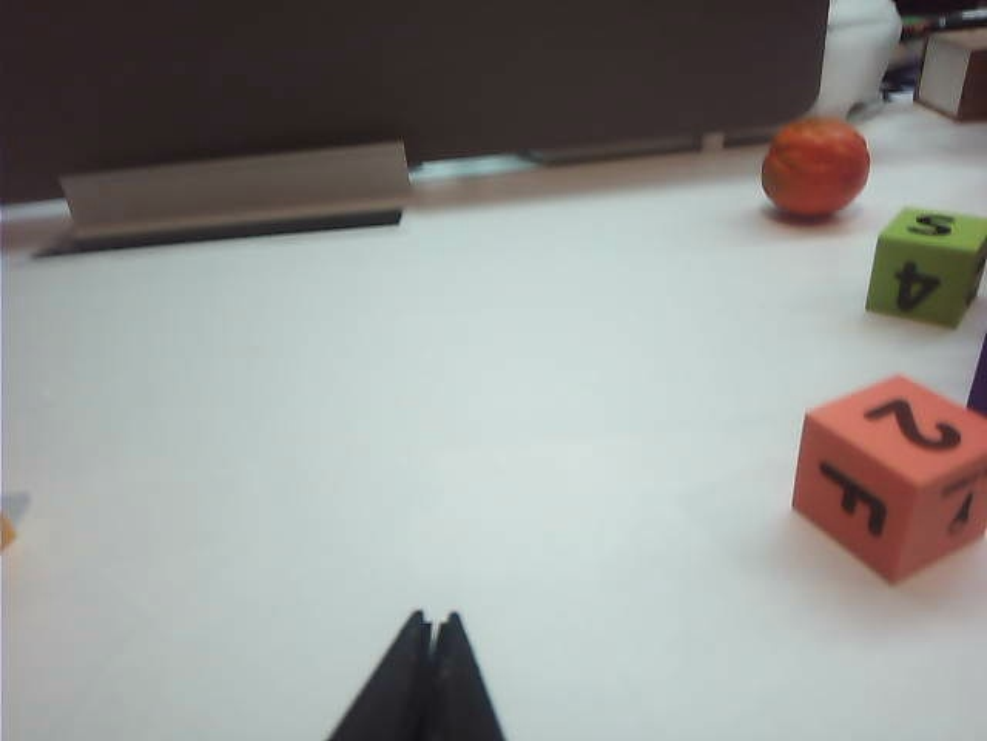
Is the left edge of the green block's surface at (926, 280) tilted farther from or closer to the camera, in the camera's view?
farther from the camera
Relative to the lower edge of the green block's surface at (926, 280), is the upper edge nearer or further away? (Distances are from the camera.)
nearer
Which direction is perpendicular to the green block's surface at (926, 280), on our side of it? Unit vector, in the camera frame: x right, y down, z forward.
x=-0.68, y=0.50, z=-0.54
